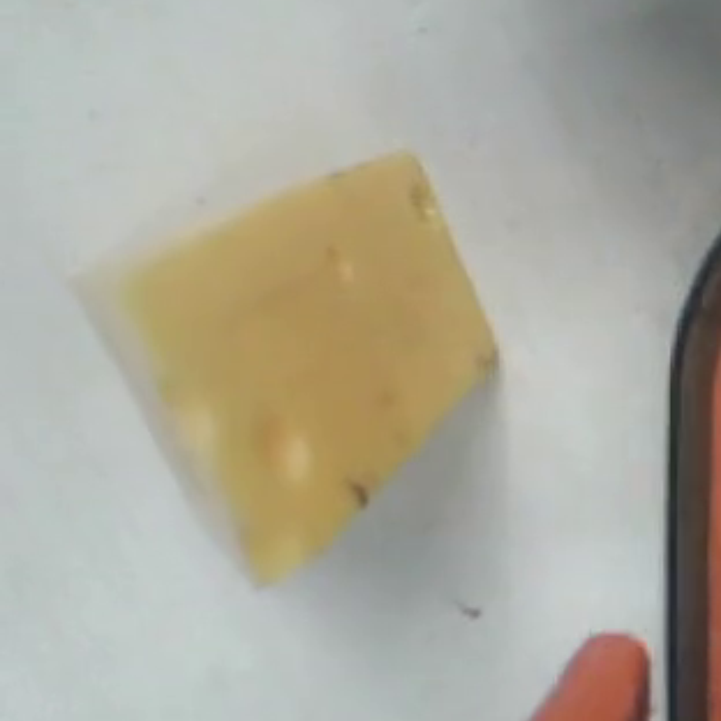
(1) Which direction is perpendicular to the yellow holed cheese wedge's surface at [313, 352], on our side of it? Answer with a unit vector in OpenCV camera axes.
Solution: x=0.81, y=-0.26, z=-0.52
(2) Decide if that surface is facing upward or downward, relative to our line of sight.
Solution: upward
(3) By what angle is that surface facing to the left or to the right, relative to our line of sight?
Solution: 56 degrees to the right
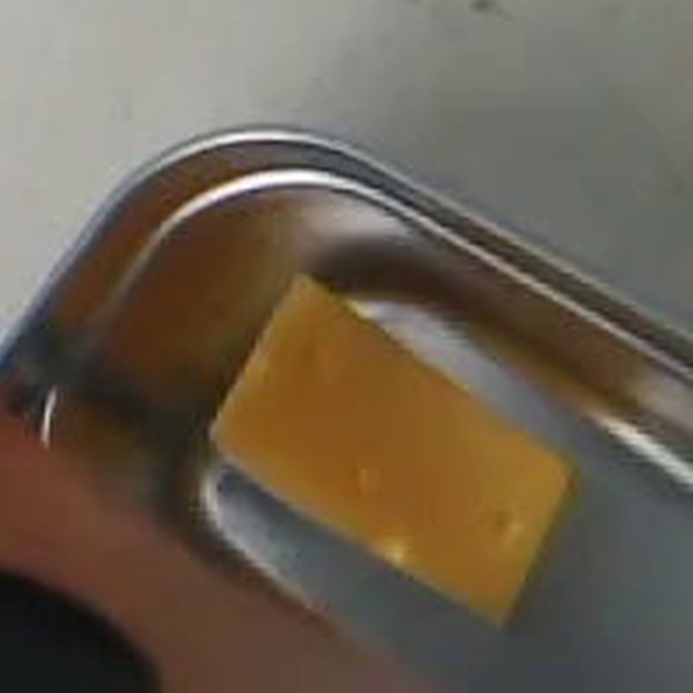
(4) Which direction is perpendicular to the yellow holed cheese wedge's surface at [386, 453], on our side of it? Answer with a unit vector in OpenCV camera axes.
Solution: x=0.61, y=0.30, z=-0.73
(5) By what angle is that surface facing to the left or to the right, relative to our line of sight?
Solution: 41 degrees to the right
